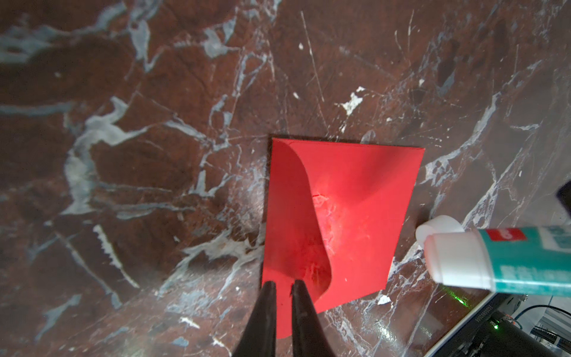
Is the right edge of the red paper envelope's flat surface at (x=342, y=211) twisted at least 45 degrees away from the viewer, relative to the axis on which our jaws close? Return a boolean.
False
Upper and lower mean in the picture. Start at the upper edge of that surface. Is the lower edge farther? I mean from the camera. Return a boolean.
True
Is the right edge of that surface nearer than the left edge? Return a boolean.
False
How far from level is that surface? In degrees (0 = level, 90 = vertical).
1 degree
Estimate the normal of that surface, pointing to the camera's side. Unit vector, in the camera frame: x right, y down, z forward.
[0.41, 0.29, -0.86]
